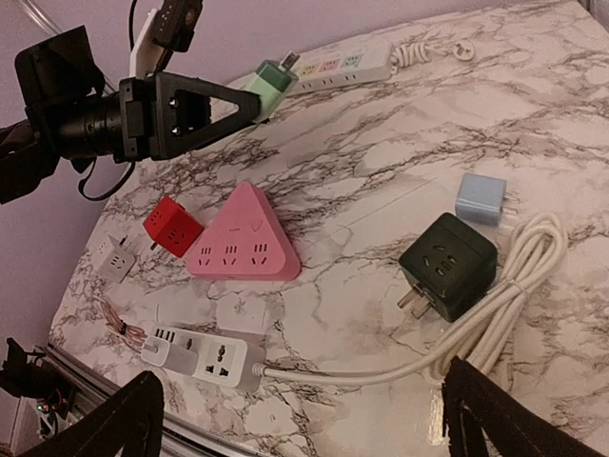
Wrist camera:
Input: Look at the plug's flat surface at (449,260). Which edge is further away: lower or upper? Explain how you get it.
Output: Normal (right, down, forward): [-0.48, -0.51, -0.72]
Result: The upper edge.
